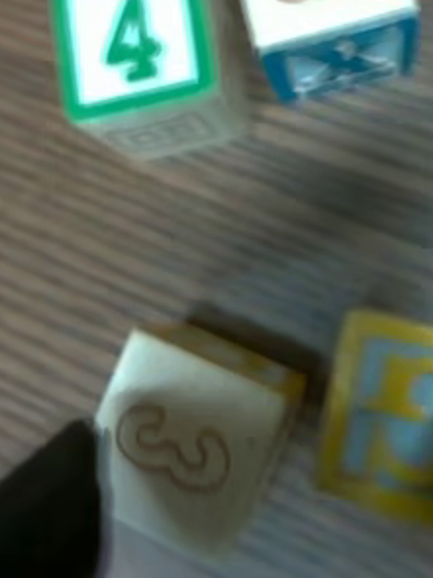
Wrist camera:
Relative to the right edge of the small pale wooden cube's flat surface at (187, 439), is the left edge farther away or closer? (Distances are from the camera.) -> Farther away
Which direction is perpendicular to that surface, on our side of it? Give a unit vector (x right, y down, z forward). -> x=-0.22, y=-0.04, z=-0.98
